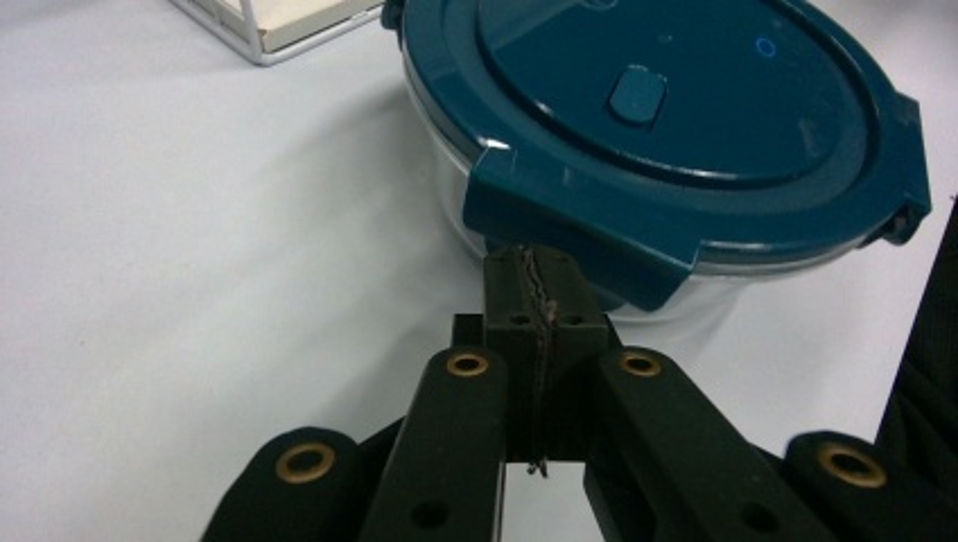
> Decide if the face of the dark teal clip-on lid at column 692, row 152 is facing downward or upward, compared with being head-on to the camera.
Up
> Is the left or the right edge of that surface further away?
Right
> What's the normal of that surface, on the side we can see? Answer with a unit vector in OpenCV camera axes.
(0.14, -0.50, -0.85)
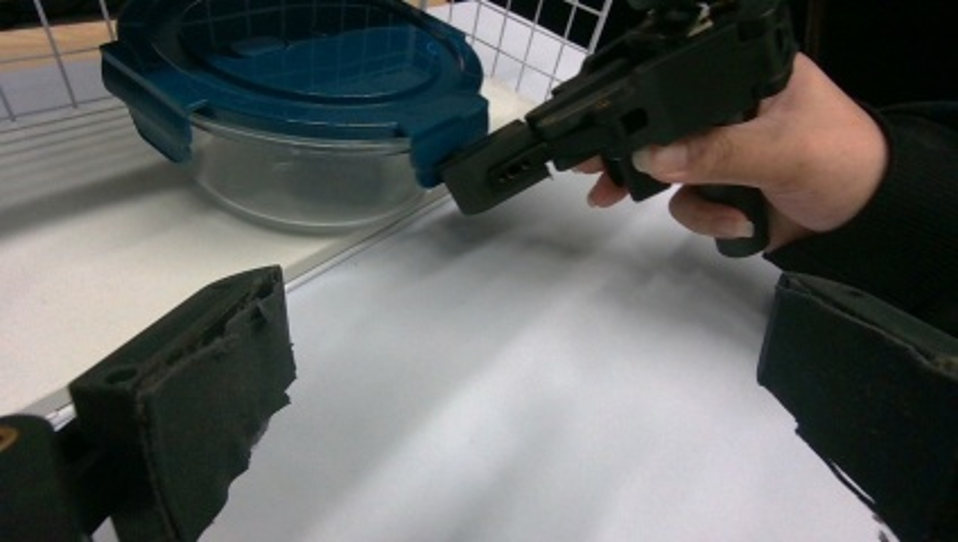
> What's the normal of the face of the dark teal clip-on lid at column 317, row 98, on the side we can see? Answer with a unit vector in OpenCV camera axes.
(0.19, -0.66, -0.72)
